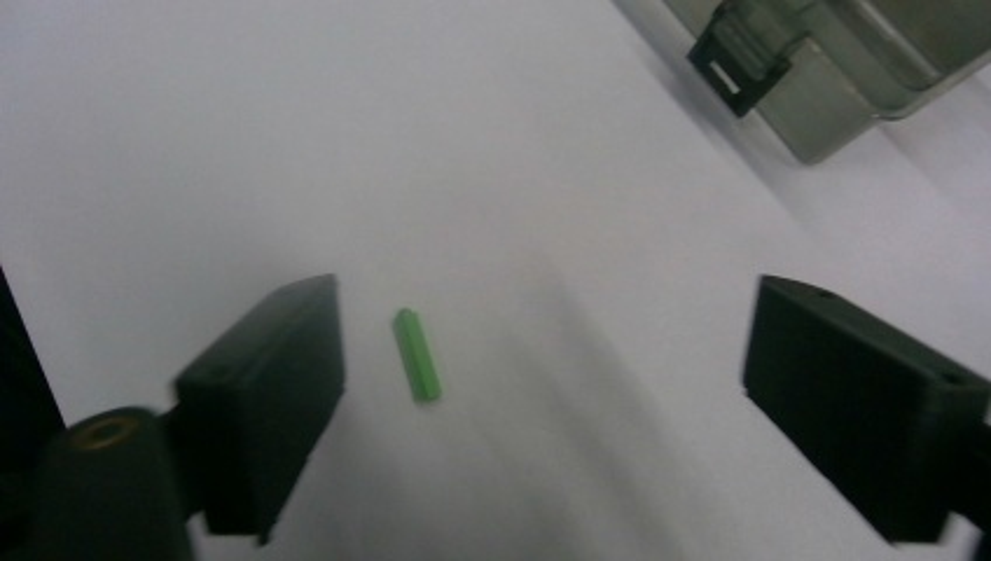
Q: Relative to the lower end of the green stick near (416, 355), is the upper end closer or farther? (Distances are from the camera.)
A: Farther.
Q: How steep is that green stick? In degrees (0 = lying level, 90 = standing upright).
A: 3°.
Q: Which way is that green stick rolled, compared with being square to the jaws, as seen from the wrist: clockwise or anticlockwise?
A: Anticlockwise.
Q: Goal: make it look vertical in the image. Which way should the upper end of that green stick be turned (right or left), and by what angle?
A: Turn it 17° right.
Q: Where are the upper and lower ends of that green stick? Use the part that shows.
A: (401, 309) and (430, 401)
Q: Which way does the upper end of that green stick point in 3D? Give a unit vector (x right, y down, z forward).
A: (-0.33, -0.90, 0.27)
